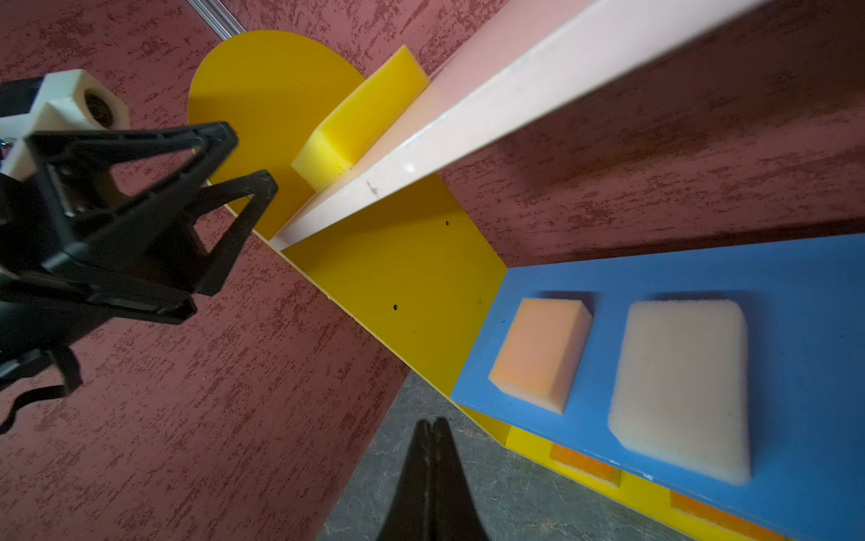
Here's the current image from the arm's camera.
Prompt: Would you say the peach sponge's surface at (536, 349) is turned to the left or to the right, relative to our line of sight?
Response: To the left

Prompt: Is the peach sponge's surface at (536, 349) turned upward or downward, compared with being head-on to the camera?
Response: Upward

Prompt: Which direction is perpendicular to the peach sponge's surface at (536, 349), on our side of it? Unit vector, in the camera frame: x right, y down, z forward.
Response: (-0.63, -0.64, -0.44)

